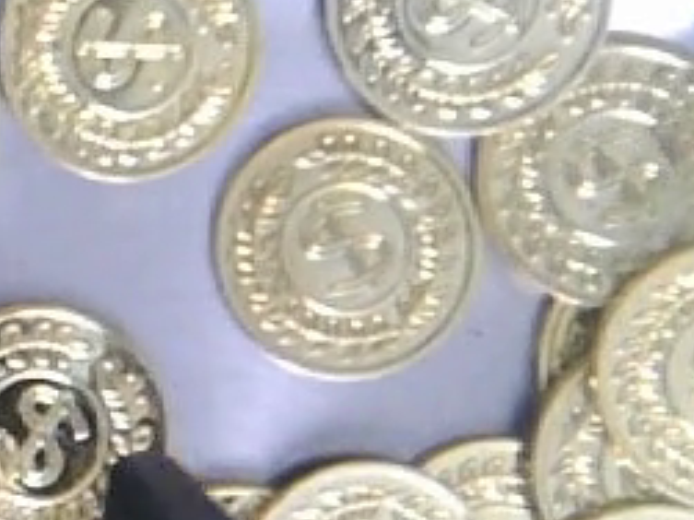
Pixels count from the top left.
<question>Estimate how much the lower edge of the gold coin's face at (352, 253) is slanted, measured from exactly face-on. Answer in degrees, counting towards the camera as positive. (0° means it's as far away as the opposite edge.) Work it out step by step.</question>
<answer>Normal (right, down, forward): [0.31, 0.08, -0.95]
Result: -5</answer>
